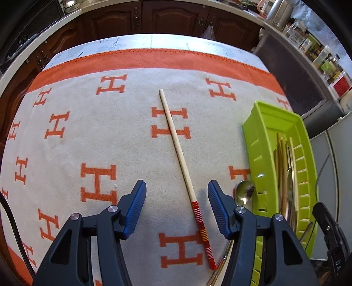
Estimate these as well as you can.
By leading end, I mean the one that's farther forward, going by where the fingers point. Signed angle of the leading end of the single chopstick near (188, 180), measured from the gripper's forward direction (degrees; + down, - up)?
-56
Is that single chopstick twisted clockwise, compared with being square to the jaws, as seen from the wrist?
Nope
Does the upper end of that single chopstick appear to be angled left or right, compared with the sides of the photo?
Left
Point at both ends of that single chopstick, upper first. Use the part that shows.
(160, 89) and (213, 270)
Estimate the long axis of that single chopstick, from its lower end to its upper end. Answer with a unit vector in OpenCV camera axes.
x=-0.27, y=-0.90, z=0.35
